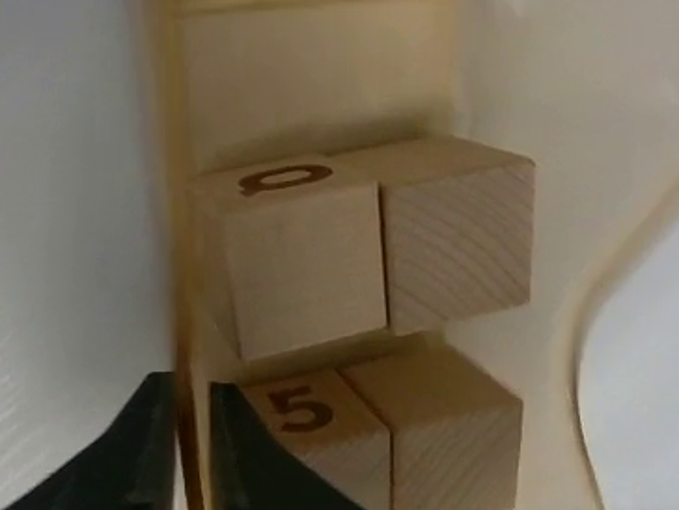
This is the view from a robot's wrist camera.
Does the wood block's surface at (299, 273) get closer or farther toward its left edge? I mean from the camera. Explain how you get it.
Normal (right, down, forward): [0.41, 0.24, -0.88]
Result: Closer.
